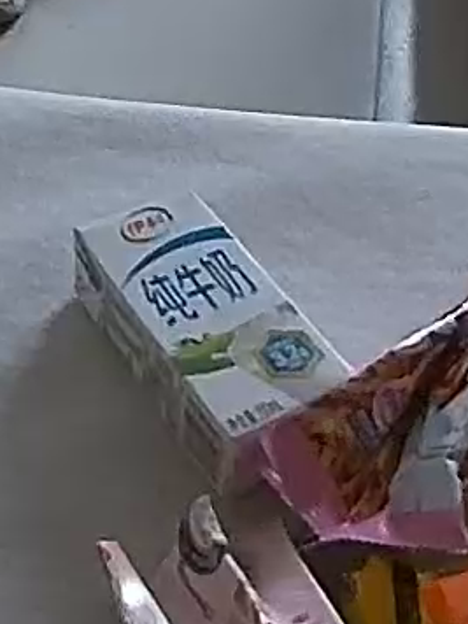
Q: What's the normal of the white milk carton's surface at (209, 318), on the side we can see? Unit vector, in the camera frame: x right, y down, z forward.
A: x=0.08, y=-0.65, z=-0.75
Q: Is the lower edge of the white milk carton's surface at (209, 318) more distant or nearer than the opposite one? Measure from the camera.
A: Nearer.
